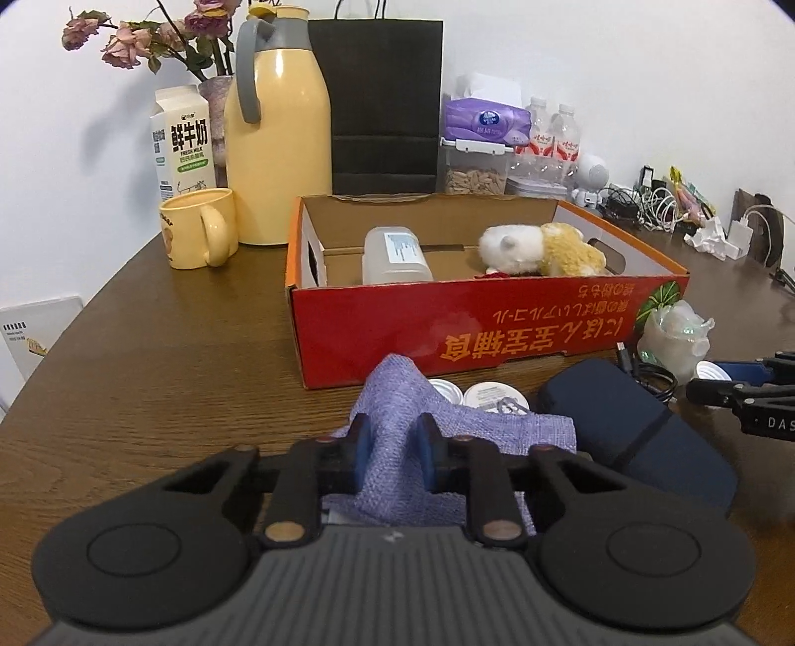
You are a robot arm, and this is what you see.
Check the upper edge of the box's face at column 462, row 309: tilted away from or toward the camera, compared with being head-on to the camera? toward
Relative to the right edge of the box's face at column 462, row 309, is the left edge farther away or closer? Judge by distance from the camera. closer
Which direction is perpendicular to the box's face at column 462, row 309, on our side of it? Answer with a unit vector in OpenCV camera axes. (0.21, 0.57, -0.79)
